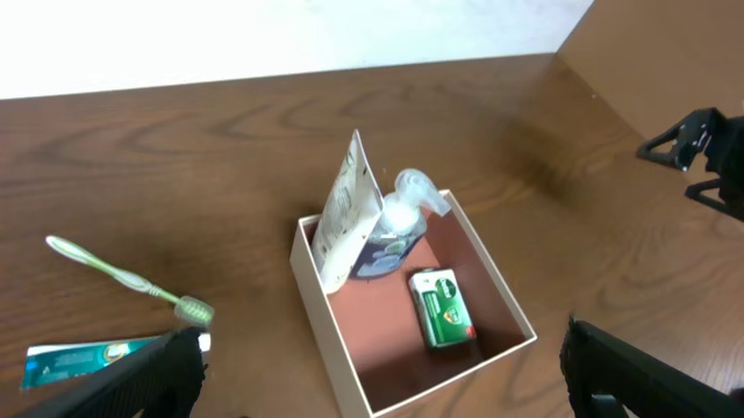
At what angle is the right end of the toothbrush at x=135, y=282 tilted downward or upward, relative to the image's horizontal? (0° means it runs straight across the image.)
25° down
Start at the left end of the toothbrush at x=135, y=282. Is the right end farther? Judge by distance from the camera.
no
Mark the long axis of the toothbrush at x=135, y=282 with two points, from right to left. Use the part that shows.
x=212, y=318 and x=45, y=239
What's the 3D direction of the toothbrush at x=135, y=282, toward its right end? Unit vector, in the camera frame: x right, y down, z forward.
(0.92, 0.40, -0.08)
